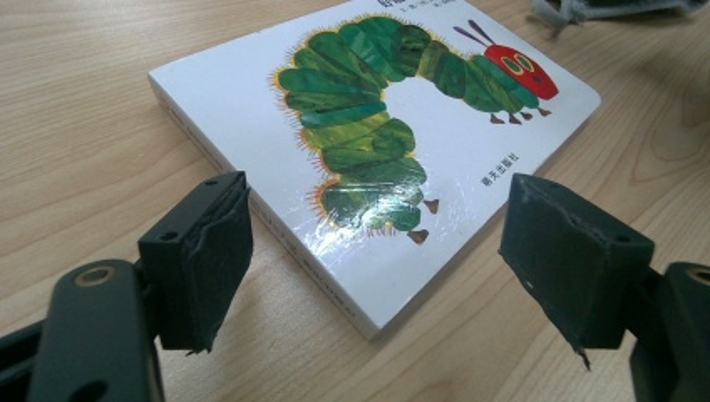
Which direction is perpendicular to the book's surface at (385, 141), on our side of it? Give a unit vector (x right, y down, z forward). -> (0.19, -0.52, -0.83)
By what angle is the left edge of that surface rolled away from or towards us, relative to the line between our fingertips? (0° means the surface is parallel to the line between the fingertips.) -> 11° towards
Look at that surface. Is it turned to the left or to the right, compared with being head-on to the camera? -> right
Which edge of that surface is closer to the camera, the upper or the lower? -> lower
